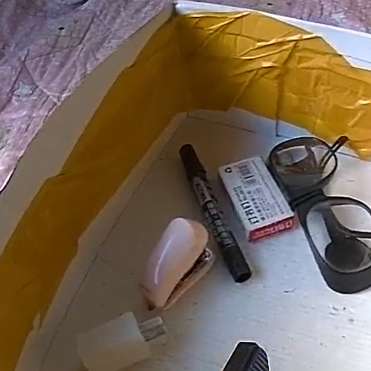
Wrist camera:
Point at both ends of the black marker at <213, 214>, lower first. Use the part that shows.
<244, 282> and <183, 145>
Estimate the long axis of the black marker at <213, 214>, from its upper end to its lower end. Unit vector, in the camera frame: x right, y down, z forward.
x=0.29, y=0.69, z=-0.67
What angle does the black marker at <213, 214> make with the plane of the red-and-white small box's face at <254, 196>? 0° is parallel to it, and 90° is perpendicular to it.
0 degrees.
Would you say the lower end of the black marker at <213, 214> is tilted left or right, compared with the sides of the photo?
Right.
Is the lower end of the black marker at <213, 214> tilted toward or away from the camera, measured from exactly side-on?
Toward the camera.
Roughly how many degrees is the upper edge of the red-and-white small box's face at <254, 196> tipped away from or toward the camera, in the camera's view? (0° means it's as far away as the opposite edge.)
40 degrees away from the camera.
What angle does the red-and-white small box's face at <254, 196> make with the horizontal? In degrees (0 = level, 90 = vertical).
1 degree.
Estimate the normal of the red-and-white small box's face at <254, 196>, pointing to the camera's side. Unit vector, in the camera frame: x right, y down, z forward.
x=-0.15, y=-0.66, z=-0.73
